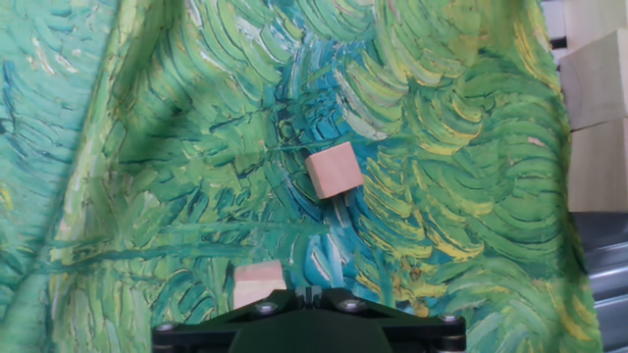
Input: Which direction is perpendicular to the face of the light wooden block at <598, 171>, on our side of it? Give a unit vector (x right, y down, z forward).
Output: [-0.99, -0.03, -0.16]
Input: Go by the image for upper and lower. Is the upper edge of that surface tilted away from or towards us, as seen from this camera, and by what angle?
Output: 3° away from us
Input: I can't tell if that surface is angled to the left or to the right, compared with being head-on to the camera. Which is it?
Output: to the left
